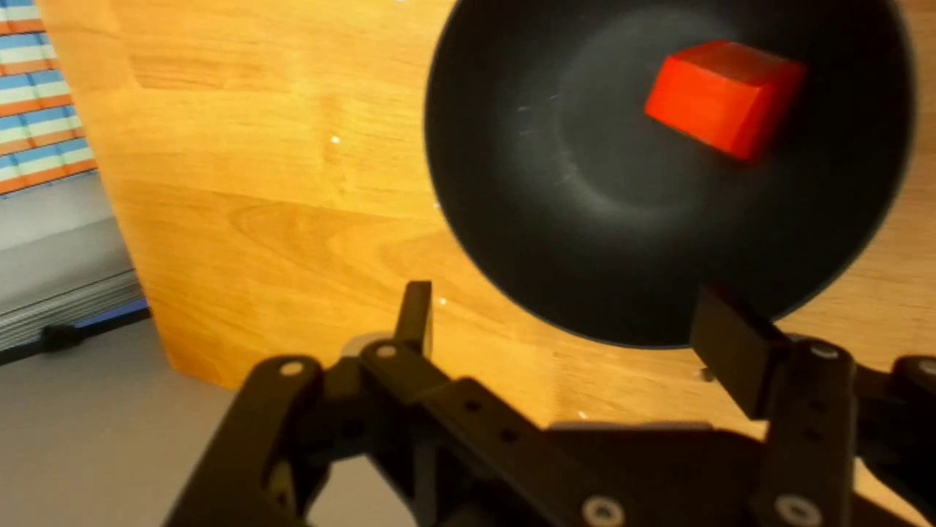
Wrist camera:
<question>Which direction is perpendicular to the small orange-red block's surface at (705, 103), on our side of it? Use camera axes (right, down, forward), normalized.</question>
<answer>x=-0.68, y=0.42, z=-0.61</answer>
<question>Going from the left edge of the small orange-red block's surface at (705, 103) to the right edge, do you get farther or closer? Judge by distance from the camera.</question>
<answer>closer</answer>
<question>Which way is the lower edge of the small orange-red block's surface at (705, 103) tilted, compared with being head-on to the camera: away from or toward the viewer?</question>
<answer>away</answer>
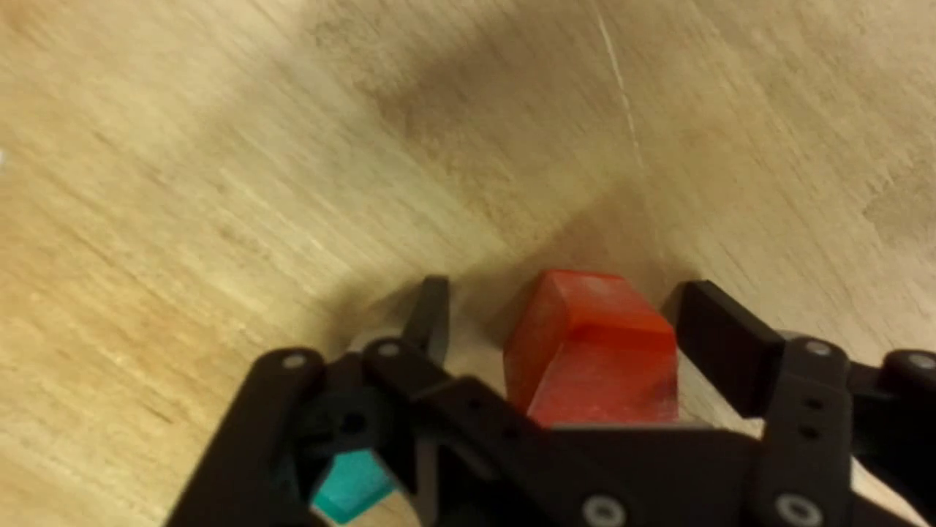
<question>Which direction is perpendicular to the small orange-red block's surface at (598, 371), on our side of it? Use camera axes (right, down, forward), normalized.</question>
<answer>x=0.02, y=0.32, z=-0.95</answer>
